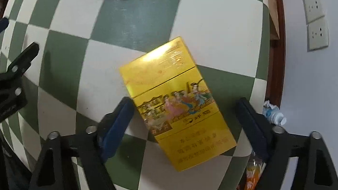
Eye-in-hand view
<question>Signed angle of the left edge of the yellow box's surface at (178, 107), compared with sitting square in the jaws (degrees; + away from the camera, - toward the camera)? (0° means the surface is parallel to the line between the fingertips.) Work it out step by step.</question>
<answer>Normal (right, down, forward): [-0.11, 0.12, -0.99]
Line between the fingertips: [0.99, 0.01, -0.10]
Result: 1</answer>
